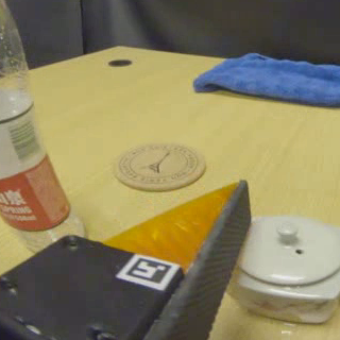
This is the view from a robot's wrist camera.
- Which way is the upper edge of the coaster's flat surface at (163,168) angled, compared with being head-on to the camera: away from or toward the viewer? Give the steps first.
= Normal (right, down, forward): [-0.12, -0.83, -0.55]
Result: Away.
